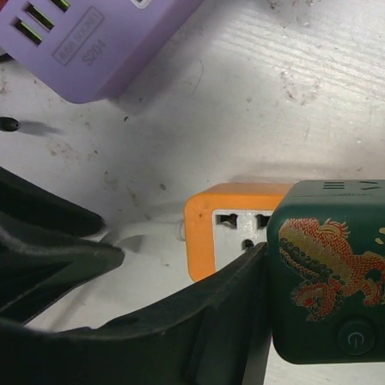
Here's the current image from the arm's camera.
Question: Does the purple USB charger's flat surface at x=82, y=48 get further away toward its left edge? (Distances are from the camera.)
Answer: yes

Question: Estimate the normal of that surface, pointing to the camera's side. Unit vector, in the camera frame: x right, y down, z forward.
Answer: x=-0.32, y=0.34, z=-0.88

